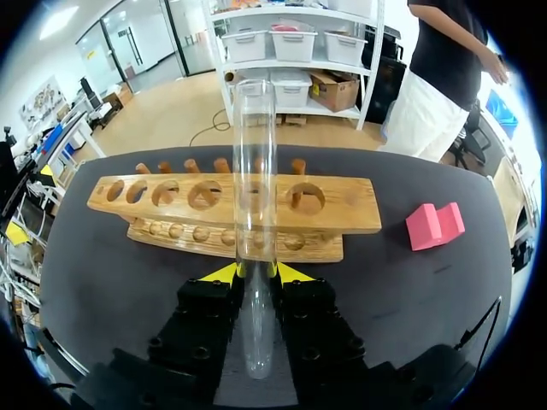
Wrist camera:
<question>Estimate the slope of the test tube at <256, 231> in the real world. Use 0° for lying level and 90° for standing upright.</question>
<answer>27 degrees.</answer>
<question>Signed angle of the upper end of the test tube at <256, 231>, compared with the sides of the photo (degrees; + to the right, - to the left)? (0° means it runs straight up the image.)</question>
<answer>-1</answer>
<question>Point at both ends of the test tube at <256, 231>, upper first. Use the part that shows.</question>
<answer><255, 80> and <260, 378></answer>
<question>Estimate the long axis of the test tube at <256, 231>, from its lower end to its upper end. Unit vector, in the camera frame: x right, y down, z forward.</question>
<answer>x=-0.02, y=-1.00, z=0.05</answer>
